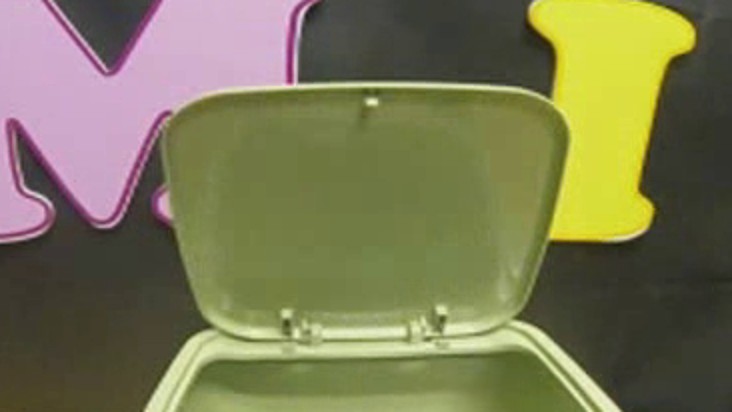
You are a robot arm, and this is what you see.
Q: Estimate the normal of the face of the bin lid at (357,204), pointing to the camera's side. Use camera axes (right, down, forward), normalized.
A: x=0.13, y=0.32, z=-0.94
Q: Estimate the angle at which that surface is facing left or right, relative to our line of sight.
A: 7 deg right
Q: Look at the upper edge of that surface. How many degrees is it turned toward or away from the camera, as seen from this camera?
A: 19 deg toward the camera
